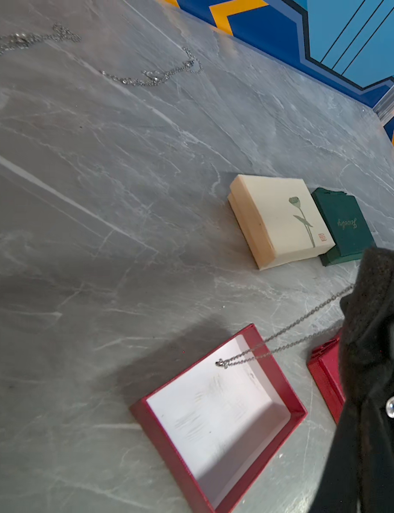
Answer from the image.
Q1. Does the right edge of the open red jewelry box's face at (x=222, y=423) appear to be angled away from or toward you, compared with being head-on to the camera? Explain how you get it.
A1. Normal (right, down, forward): x=0.33, y=-0.42, z=-0.84
Result: away from me

